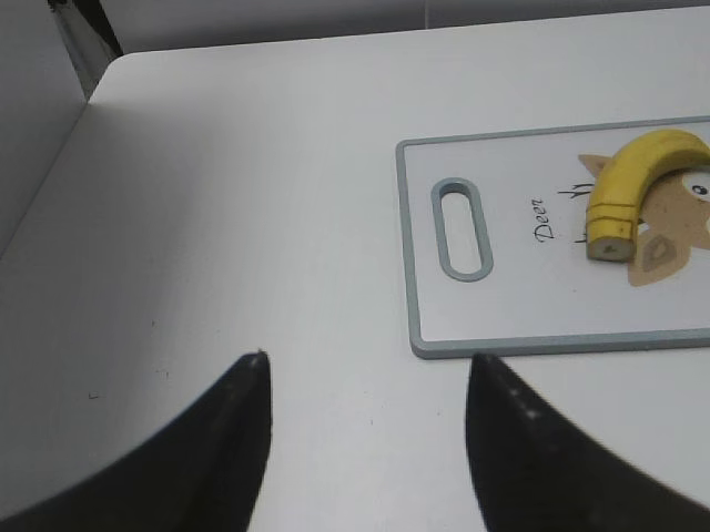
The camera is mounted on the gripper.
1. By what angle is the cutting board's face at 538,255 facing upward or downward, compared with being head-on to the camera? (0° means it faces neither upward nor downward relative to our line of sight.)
39 degrees up.
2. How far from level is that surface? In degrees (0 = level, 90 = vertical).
1 degree.
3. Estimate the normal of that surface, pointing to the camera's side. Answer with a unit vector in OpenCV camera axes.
[-0.10, -0.60, -0.79]
